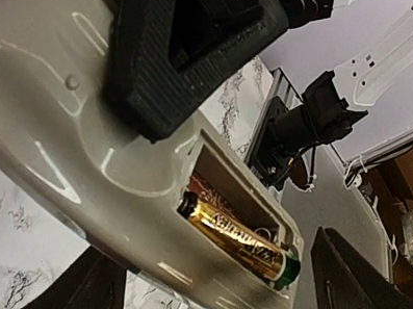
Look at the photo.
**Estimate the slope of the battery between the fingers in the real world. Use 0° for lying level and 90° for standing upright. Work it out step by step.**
Ends: right (295, 279); left (180, 199)
Axis, left to right (right, down, forward): (0.71, 0.61, 0.35)
Up: (0.73, -0.36, -0.59)
Result: 5 degrees

